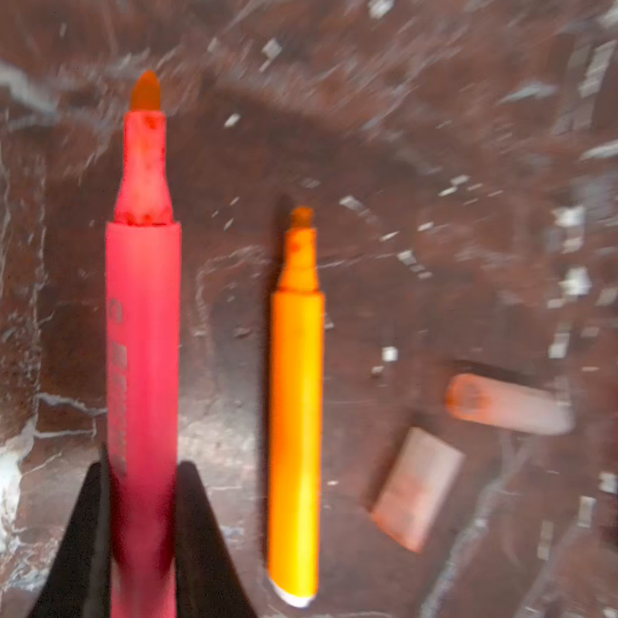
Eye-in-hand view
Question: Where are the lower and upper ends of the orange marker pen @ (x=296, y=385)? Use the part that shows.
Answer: (x=289, y=604) and (x=301, y=207)

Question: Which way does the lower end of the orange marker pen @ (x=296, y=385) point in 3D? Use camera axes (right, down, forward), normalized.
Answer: (-0.05, 0.99, 0.14)

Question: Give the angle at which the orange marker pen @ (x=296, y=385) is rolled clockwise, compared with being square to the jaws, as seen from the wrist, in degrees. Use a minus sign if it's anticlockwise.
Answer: 1

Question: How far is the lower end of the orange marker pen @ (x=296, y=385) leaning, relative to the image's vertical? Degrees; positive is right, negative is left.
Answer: -2

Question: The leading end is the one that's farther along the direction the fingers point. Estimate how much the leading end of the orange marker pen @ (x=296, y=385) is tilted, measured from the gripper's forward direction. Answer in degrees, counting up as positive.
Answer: 65

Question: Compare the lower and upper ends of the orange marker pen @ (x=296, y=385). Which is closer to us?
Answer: The upper end

